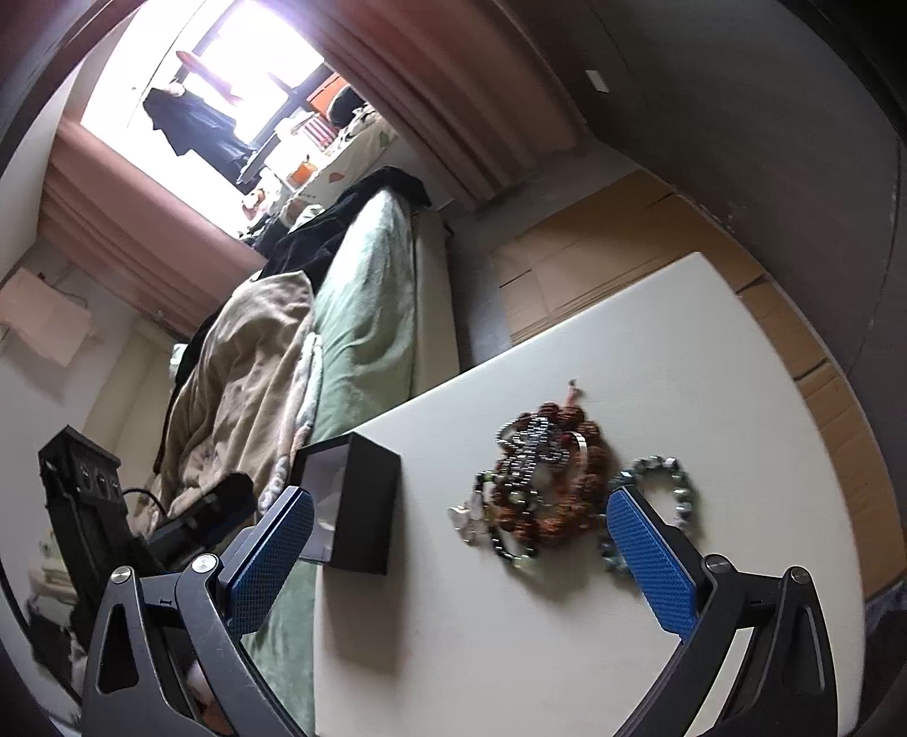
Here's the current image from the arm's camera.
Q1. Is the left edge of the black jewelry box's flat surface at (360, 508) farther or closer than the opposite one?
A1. Closer

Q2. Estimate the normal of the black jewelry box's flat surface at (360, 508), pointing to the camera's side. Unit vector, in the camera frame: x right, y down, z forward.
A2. [0.80, -0.30, -0.51]

